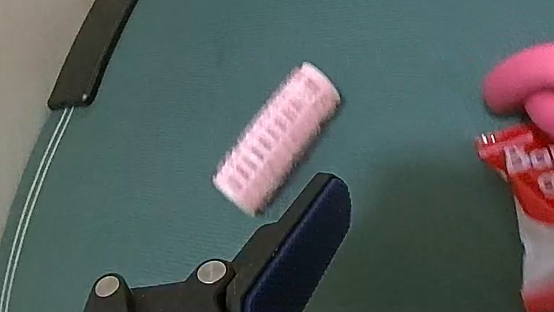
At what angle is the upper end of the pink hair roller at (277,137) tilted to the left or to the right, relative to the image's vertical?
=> Right by 35°.
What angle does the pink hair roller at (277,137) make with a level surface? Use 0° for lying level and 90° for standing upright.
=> 4°.
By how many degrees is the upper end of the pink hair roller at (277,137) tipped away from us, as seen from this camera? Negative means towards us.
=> 6
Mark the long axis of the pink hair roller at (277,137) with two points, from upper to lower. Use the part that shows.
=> (324,74) and (233,203)
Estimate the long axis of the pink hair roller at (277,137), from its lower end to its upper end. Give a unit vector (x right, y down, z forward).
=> x=0.60, y=-0.80, z=0.06
